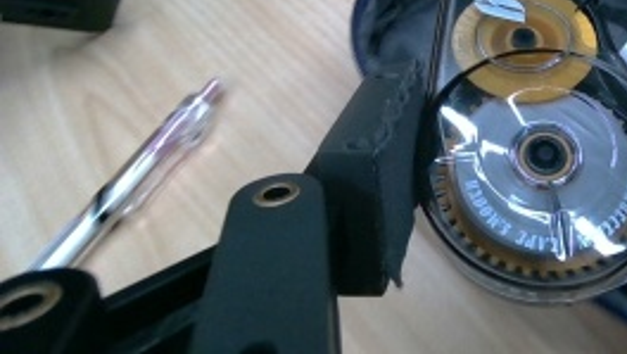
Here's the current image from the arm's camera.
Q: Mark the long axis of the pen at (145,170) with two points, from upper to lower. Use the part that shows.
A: (224,85) and (46,275)
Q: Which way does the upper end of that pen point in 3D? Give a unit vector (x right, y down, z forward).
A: (0.55, -0.81, 0.19)
